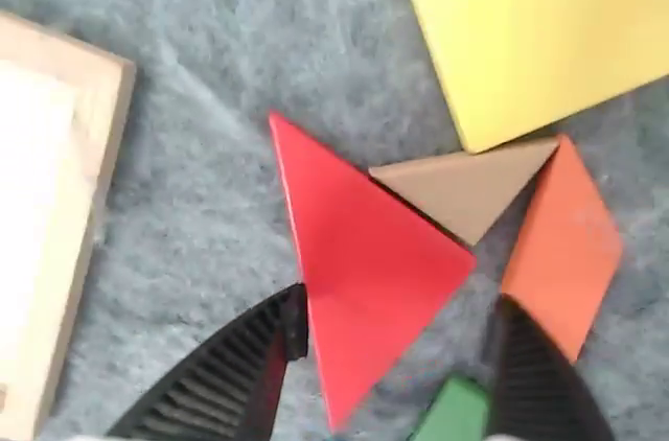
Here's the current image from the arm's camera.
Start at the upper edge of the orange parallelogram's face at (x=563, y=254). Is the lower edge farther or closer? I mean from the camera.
farther

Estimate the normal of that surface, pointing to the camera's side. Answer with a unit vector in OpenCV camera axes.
x=-0.02, y=0.24, z=-0.97

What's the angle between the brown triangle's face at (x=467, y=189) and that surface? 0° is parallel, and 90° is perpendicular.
14 deg

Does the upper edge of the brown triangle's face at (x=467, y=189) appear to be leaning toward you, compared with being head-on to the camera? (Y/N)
Y

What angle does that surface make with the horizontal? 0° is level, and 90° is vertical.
12 deg

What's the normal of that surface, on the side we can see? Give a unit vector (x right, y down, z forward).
x=-0.01, y=0.47, z=-0.88

